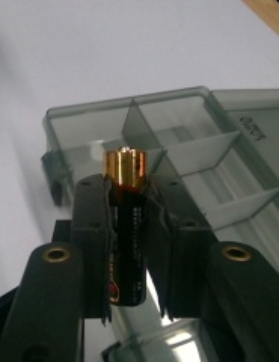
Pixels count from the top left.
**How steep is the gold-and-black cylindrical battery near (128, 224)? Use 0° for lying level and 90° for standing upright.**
31 deg

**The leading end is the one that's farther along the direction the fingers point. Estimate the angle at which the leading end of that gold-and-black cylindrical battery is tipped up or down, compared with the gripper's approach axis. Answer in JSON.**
{"direction": "up", "degrees": 70}

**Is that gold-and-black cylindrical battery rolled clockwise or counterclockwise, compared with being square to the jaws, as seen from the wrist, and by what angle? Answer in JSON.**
{"direction": "counterclockwise", "degrees": 2}

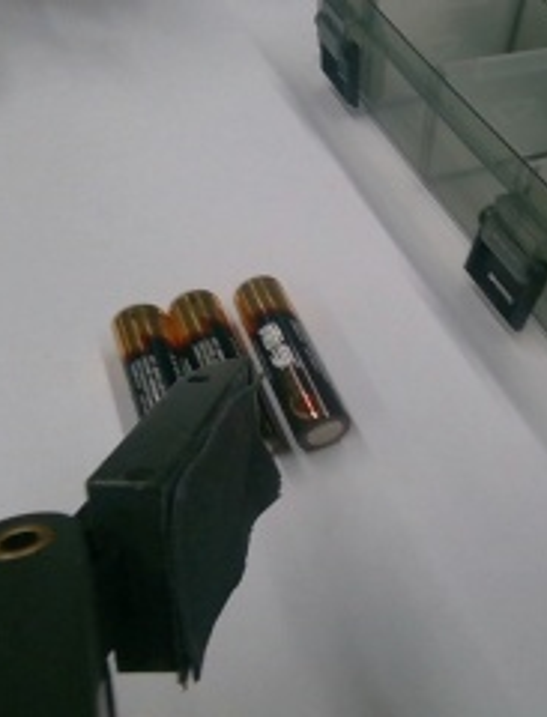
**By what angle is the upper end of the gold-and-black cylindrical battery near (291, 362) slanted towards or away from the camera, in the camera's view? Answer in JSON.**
{"direction": "away", "degrees": 36}

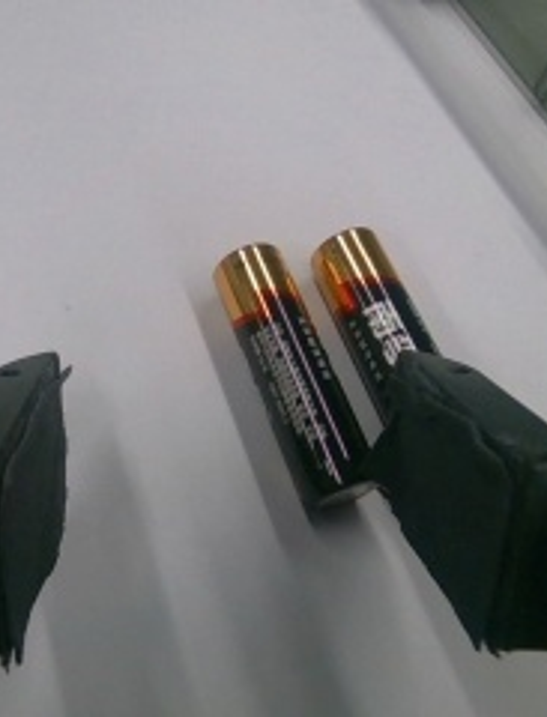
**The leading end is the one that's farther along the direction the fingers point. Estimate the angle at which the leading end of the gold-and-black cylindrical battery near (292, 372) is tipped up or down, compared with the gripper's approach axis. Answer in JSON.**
{"direction": "up", "degrees": 46}

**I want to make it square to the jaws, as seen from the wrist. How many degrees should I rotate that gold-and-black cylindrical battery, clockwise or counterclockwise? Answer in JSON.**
{"turn": "clockwise", "degrees": 22}

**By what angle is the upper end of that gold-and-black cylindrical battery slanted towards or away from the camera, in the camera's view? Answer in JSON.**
{"direction": "away", "degrees": 21}

